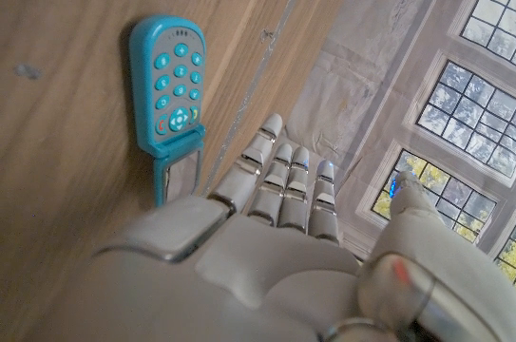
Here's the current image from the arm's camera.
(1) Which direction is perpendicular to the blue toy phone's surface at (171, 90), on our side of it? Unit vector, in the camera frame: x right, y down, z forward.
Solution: x=0.85, y=0.44, z=-0.27
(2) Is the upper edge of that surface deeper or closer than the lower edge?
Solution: closer
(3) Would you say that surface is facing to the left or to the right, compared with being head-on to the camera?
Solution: right
